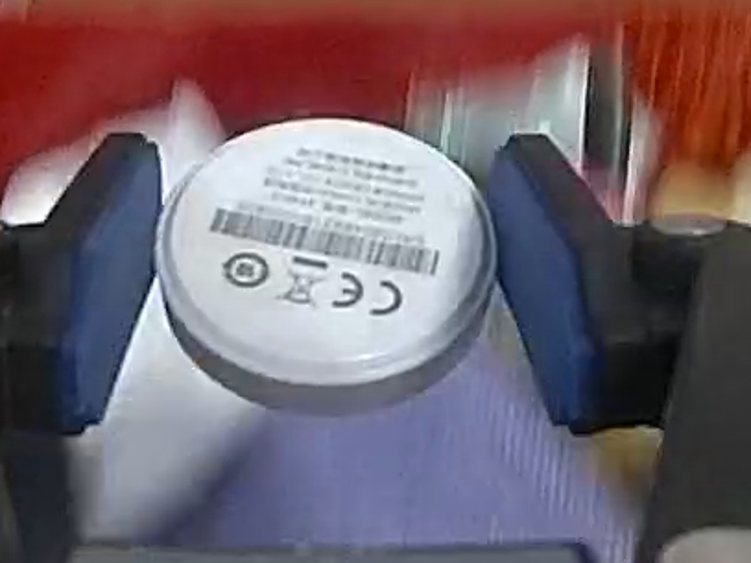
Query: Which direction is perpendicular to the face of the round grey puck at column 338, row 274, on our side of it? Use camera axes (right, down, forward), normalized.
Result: x=-0.01, y=-0.56, z=-0.83
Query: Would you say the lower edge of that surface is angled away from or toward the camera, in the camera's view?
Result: toward
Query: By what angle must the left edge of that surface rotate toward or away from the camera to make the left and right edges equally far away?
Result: turn it toward the camera by 2°
